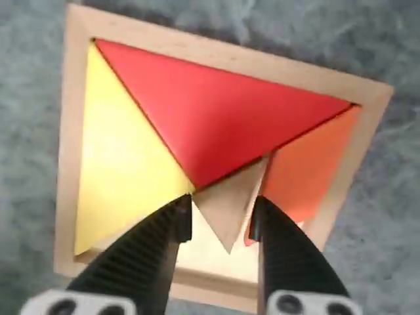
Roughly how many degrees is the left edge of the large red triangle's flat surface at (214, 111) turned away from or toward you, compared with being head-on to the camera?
Away by 1°.
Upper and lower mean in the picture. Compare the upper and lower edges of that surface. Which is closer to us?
Upper.
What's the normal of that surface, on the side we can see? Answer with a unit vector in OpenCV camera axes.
x=-0.03, y=0.35, z=-0.94
